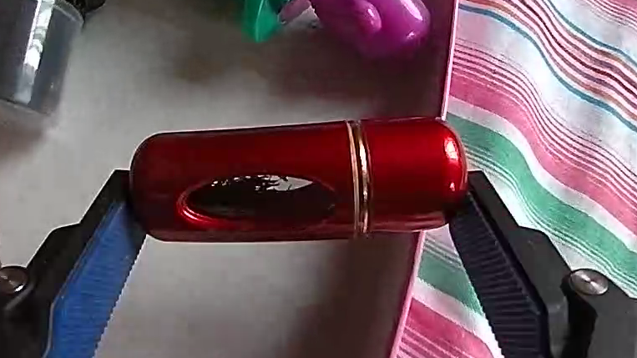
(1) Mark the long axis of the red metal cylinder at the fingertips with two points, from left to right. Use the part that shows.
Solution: (130, 192) and (466, 167)
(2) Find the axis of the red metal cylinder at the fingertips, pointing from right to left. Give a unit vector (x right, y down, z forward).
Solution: (-1.00, 0.08, 0.00)
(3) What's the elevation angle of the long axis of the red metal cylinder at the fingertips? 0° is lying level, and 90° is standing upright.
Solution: 0°
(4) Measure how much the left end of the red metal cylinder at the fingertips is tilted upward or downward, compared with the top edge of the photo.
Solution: 4° downward
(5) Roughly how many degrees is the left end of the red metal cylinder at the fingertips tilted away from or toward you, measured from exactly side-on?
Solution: 2° away from me
